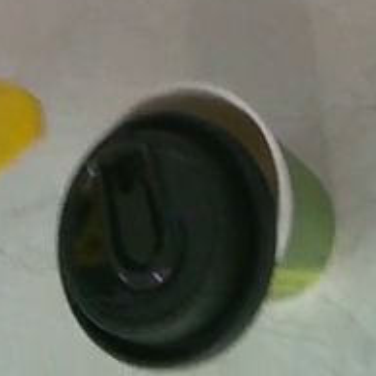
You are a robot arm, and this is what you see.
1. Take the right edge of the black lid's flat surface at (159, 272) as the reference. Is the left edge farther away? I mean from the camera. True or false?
True
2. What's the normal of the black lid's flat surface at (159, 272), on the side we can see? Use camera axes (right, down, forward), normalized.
[-0.45, -0.06, -0.89]
